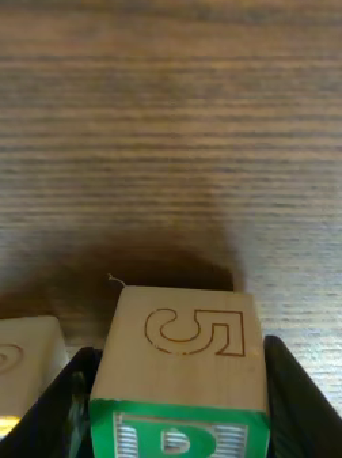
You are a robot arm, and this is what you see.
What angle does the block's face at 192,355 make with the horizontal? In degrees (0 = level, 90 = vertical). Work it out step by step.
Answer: Normal (right, down, forward): [0.01, -0.84, -0.55]
Up: [0.01, 0.41, -0.91]
Result: 81 degrees
